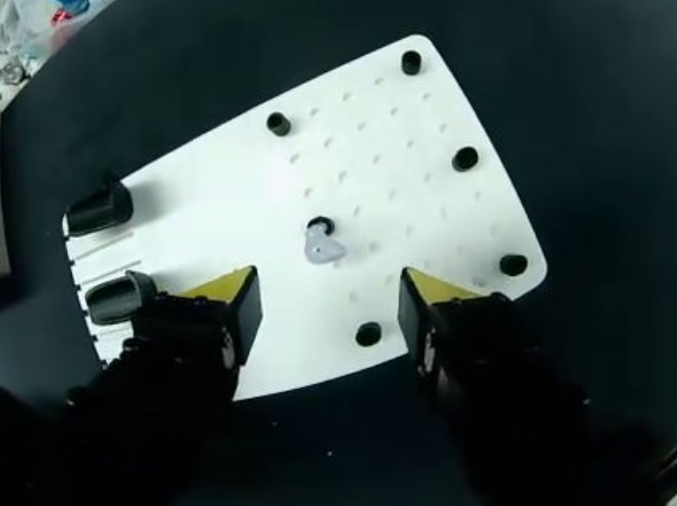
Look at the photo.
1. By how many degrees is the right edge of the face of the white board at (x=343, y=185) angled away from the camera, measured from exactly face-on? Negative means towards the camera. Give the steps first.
Normal (right, down, forward): x=-0.15, y=0.07, z=-0.99
Result: -8
